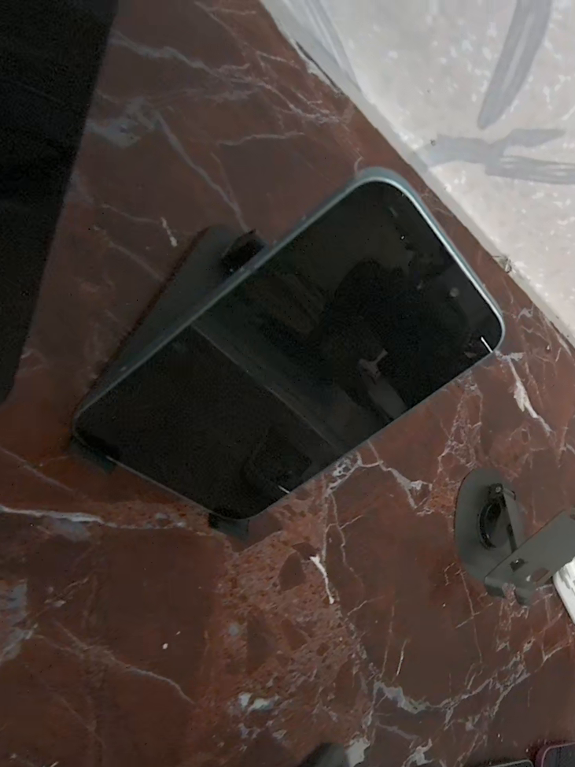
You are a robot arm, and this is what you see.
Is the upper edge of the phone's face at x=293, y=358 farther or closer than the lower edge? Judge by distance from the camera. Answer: Closer
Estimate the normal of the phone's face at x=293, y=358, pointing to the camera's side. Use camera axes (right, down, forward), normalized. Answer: [-0.11, 0.60, -0.79]
